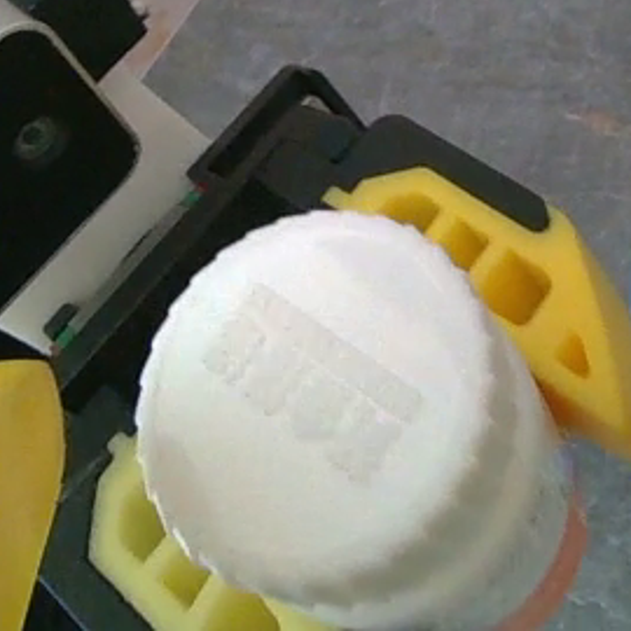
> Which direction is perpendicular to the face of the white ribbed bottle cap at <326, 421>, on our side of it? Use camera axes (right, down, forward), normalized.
[-0.24, -0.25, -0.94]
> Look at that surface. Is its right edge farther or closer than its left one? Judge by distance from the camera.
closer
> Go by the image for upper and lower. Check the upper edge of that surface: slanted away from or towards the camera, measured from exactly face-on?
away from the camera
